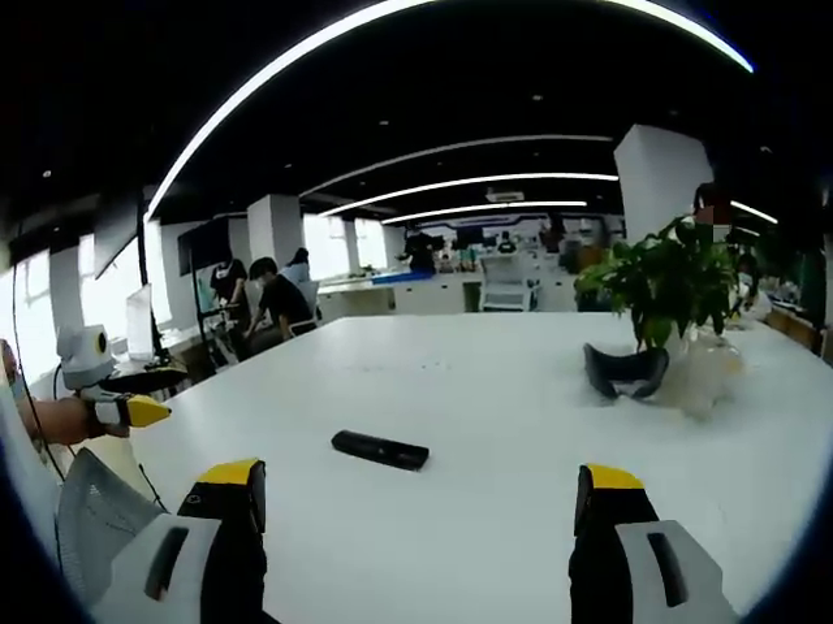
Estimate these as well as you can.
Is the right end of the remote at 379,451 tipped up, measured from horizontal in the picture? no
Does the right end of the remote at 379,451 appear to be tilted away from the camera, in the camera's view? no
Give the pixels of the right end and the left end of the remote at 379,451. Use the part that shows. 427,461 and 331,437
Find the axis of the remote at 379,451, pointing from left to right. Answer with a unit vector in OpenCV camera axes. [0.91, -0.02, -0.41]
